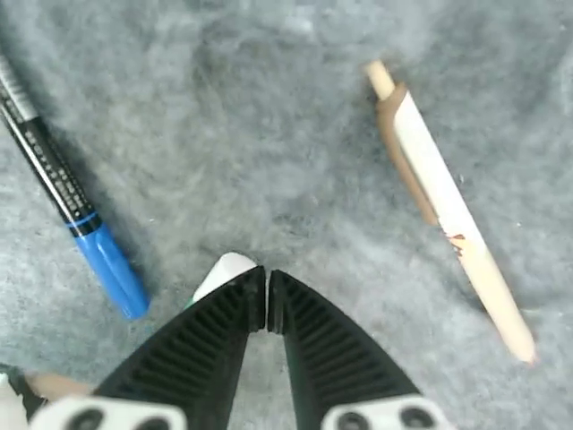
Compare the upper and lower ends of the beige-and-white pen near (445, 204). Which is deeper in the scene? lower
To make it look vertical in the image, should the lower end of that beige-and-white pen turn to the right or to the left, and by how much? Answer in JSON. {"turn": "left", "degrees": 29}
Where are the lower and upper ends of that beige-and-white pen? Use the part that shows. (532, 362) and (368, 64)
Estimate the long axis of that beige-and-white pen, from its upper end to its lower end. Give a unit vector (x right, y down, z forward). x=0.57, y=0.73, z=0.39
